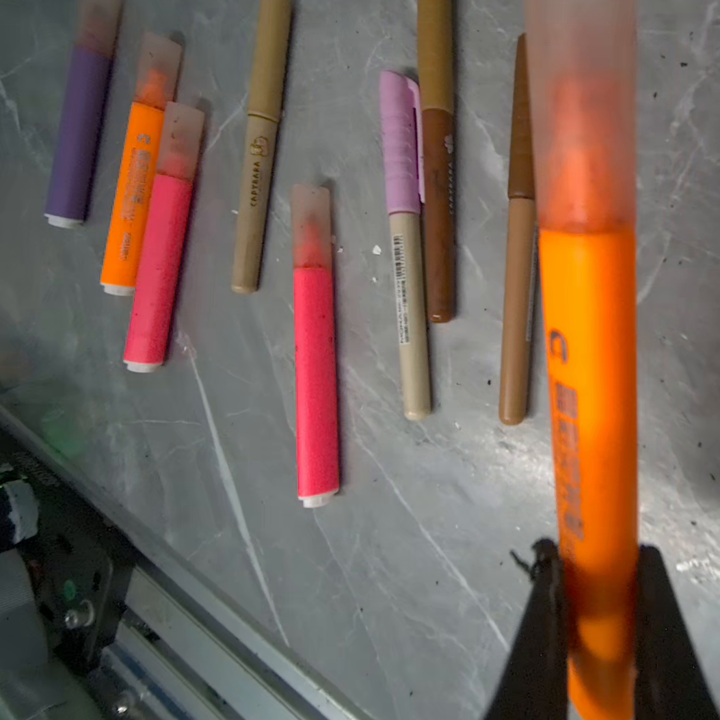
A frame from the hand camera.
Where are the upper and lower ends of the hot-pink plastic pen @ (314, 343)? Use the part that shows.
(309, 185) and (319, 506)
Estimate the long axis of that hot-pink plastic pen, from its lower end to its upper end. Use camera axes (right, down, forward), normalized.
x=-0.06, y=-1.00, z=0.02
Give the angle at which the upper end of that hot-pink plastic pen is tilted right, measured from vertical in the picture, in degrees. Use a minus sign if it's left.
-2
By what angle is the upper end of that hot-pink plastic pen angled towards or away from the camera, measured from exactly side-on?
3° away from the camera.
